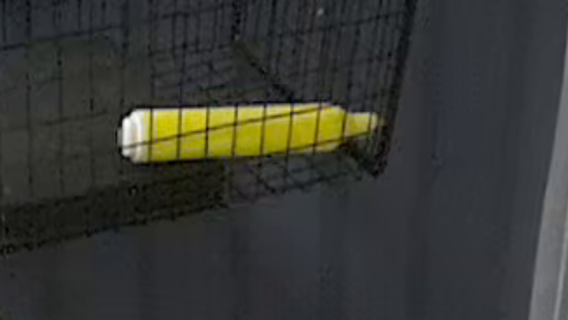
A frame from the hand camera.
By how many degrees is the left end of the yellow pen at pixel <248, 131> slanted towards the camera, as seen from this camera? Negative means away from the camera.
28

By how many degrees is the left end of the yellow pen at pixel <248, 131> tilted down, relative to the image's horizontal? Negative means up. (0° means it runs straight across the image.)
3

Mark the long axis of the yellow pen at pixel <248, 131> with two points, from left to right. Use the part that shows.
<119, 137> and <381, 125>

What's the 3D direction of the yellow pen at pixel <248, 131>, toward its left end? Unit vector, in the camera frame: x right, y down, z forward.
[-0.87, -0.01, -0.50]

